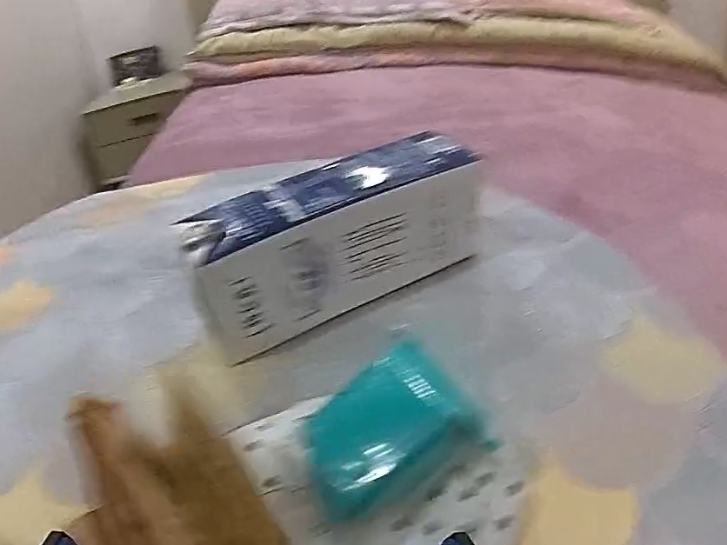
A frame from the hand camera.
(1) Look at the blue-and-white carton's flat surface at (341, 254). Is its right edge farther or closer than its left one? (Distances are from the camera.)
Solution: farther
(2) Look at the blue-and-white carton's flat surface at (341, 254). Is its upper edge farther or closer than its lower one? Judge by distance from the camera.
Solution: closer
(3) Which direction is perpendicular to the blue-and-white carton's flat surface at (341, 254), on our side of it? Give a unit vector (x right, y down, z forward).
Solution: (0.52, 0.48, -0.71)
